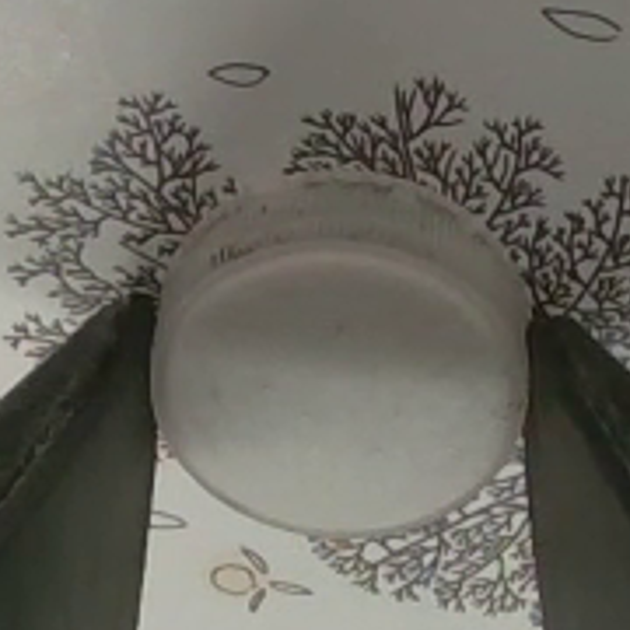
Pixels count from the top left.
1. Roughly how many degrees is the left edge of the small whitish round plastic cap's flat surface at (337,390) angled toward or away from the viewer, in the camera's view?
2 degrees away
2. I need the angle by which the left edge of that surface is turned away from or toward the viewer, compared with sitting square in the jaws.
1 degree away
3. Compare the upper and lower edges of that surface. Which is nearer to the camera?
upper
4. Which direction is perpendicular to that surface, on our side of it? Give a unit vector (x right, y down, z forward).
x=-0.04, y=0.58, z=-0.81
